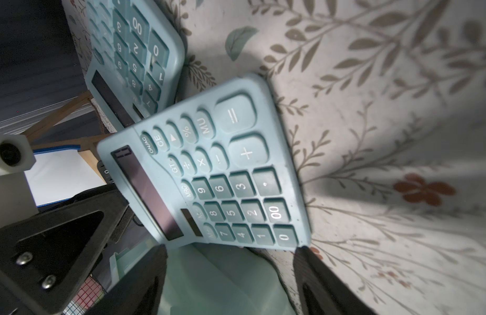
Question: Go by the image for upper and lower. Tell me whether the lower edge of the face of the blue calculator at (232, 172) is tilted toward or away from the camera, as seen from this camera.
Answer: away

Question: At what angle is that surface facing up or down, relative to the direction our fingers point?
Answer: 6° down

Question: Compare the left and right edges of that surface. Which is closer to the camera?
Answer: right

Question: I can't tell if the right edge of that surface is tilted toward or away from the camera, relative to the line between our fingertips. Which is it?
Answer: toward

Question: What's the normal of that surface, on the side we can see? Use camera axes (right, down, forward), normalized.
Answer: [-0.38, 0.50, -0.78]

